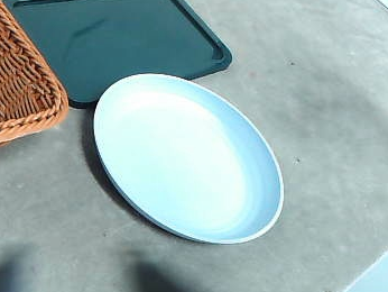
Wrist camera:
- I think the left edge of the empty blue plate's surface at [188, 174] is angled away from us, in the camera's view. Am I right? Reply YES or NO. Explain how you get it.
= Normal (right, down, forward): [0.49, -0.59, -0.64]
Result: NO
